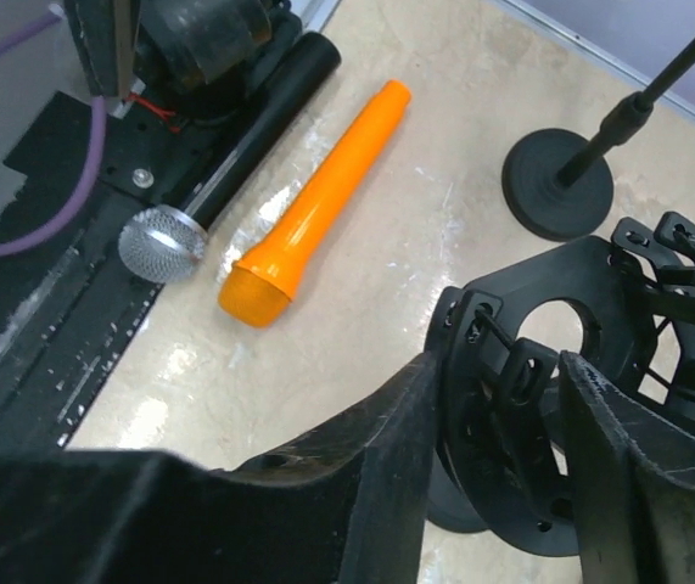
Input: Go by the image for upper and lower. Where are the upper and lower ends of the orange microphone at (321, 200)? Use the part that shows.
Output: (404, 85) and (238, 319)
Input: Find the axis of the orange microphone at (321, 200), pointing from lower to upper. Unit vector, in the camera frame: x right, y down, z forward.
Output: [0.49, -0.82, 0.30]
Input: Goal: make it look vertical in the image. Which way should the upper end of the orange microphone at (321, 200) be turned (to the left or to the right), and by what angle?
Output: turn it 35° left
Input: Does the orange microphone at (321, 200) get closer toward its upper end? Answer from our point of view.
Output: nope
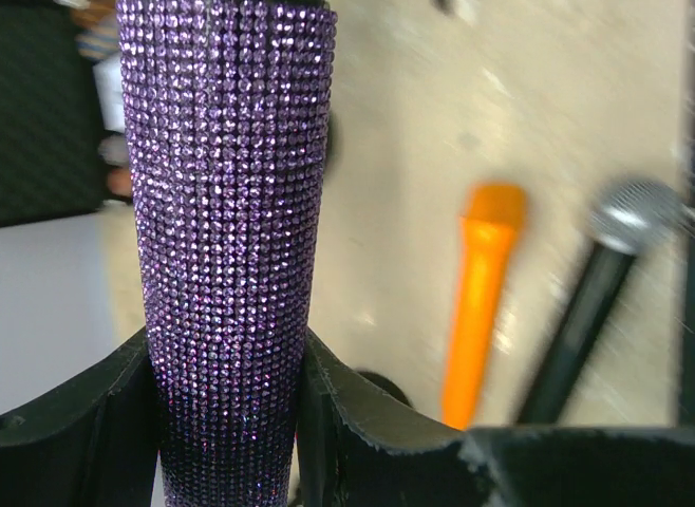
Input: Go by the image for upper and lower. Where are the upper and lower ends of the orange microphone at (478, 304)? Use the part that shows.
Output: (499, 182) and (455, 428)
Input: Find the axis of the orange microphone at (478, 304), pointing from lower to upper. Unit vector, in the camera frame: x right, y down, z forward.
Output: [0.06, -0.94, -0.34]
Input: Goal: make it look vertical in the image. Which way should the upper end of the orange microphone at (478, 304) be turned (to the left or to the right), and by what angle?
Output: turn it 10° left
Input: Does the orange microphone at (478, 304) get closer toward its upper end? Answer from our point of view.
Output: yep
